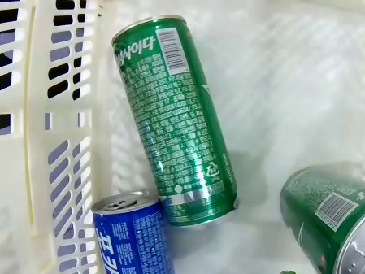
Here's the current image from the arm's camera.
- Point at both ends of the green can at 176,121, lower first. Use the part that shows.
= 206,224 and 145,19
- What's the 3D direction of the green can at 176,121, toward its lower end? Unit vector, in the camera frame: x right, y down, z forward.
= x=0.28, y=0.96, z=0.01
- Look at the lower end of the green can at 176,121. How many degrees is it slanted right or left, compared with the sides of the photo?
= 17° right
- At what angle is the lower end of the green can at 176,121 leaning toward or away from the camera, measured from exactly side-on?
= 3° toward the camera
